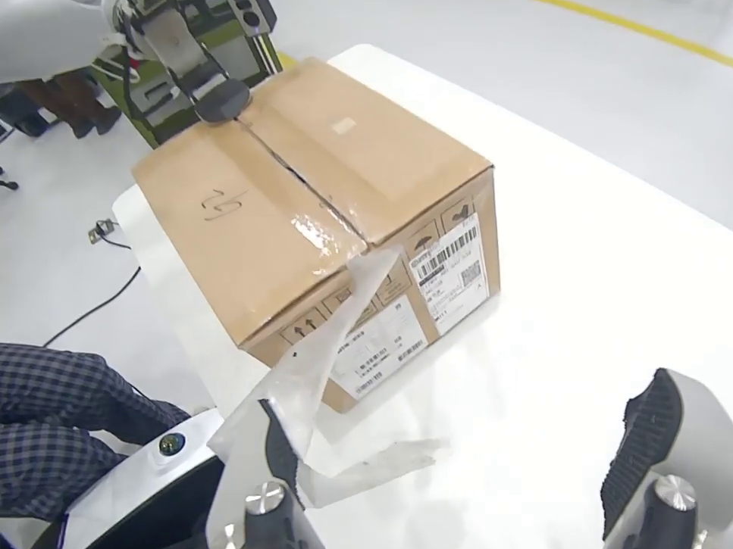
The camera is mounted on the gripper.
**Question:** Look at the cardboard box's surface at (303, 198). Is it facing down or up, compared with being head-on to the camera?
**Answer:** Up

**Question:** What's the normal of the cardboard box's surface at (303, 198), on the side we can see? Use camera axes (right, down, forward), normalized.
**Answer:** (-0.34, -0.60, -0.73)

